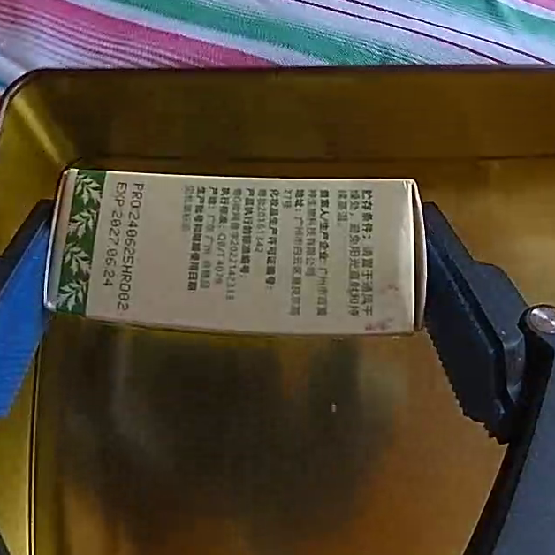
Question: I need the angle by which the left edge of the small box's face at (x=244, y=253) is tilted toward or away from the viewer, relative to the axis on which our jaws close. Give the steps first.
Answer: Normal (right, down, forward): x=-0.03, y=-0.11, z=-0.99
Line between the fingertips: x=1.00, y=-0.02, z=0.09
Result: Away from the viewer by 7°.

